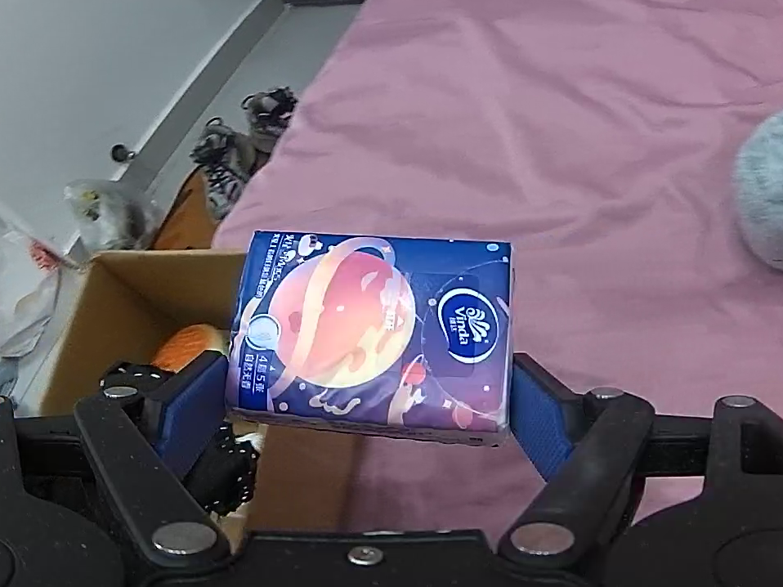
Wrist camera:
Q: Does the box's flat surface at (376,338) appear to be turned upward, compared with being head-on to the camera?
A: yes
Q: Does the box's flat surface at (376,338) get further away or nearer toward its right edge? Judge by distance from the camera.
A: nearer
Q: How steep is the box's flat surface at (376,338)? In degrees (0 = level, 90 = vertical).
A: 17 degrees
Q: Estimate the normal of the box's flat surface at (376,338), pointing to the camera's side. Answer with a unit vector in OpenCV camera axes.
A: x=-0.13, y=-0.39, z=-0.91
